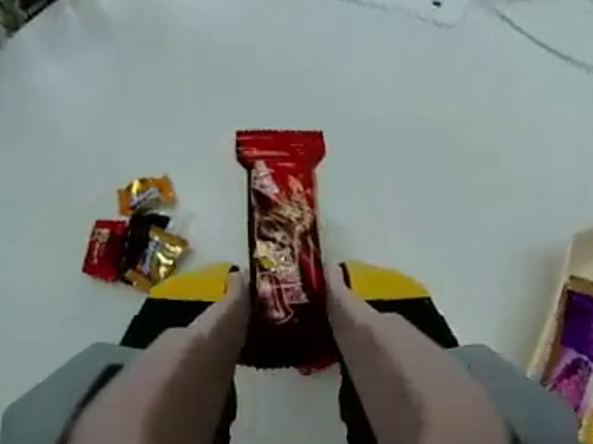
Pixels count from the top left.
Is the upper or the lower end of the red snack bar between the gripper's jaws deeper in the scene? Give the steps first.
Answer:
Ends: upper (x=279, y=130); lower (x=290, y=371)
Axis, lower to upper (right, down, forward): x=-0.06, y=-0.93, z=0.37
Result: The upper end
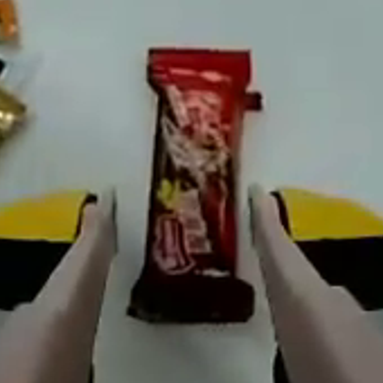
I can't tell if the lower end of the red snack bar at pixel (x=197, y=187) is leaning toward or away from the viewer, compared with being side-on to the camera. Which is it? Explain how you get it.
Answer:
Ends: lower (x=189, y=323); upper (x=204, y=50)
Axis, upper to lower (right, down, forward): x=-0.05, y=0.98, z=-0.19
Result: Toward the viewer
